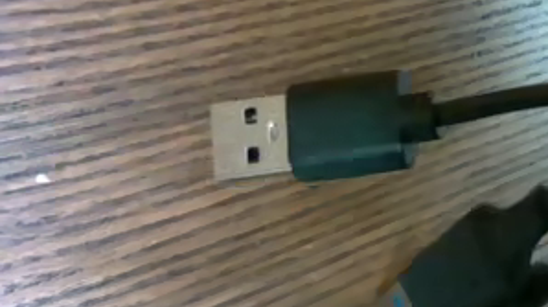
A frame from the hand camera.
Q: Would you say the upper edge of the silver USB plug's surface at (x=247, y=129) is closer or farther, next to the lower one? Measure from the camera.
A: closer
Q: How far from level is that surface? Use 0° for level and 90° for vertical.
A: 1°
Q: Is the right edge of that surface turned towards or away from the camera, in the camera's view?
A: away
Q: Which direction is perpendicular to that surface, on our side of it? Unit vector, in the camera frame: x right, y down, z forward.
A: [0.18, 0.19, -0.97]
